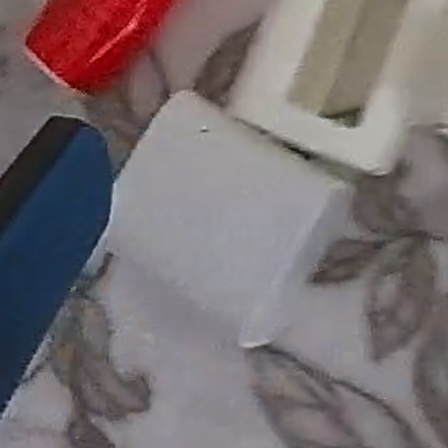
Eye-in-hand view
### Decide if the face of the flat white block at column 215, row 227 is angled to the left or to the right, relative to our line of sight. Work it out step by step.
Normal (right, down, forward): (-0.33, -0.04, -0.94)
Result: left

